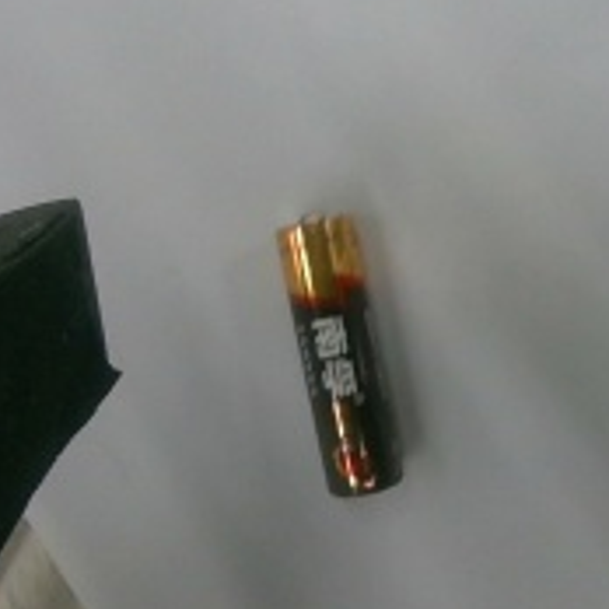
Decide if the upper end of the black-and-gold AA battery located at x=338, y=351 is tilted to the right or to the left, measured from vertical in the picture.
Left

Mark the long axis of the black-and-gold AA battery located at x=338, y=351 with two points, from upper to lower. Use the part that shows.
x=310, y=215 and x=366, y=493

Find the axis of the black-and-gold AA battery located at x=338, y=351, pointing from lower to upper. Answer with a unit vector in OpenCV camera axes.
[-0.20, -0.98, -0.05]

